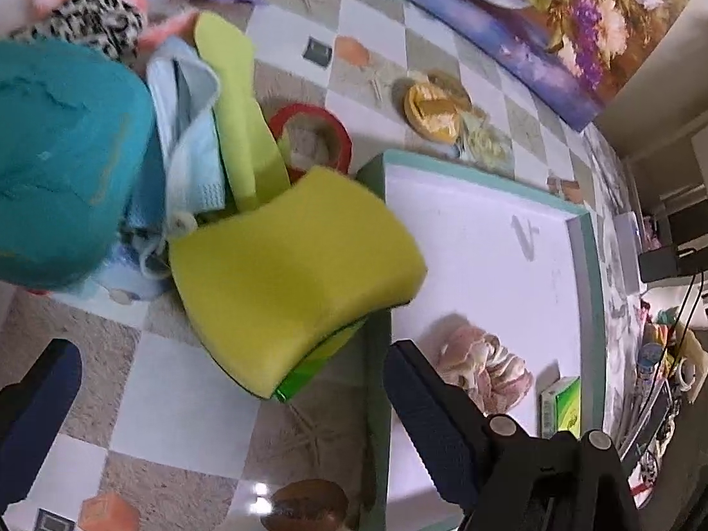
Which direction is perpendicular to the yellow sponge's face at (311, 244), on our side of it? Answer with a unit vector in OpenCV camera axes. [0.18, -0.56, -0.81]
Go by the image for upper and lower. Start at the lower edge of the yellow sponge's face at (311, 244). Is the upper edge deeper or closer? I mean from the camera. deeper
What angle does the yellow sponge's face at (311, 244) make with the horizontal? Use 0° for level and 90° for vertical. 29°
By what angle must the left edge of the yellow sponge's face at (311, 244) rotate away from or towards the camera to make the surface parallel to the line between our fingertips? turn it 5° towards the camera
